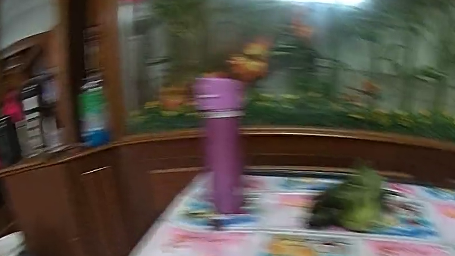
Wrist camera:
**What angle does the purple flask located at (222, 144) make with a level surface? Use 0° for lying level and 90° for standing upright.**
85 degrees

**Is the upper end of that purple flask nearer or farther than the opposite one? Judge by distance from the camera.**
Nearer

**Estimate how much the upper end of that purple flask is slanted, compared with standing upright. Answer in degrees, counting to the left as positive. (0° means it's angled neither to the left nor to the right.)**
5

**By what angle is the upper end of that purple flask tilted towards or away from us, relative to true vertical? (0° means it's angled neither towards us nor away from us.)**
0 degrees

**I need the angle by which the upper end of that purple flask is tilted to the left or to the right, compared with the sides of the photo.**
To the left by 5 degrees

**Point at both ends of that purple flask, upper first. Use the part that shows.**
(217, 75) and (228, 213)

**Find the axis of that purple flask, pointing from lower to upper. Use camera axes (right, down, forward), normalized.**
x=-0.08, y=-0.98, z=-0.17

